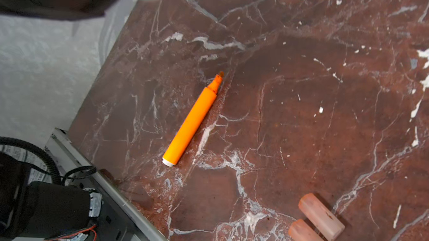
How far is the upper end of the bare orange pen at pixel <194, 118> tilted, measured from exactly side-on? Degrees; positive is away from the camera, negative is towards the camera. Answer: 2
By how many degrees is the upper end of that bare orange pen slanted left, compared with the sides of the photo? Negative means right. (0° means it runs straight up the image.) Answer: -30
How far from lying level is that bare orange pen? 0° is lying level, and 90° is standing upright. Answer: 0 degrees
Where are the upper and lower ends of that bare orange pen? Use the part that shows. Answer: <222, 71> and <167, 165>
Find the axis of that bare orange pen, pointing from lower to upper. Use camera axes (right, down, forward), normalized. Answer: [0.53, -0.84, 0.07]
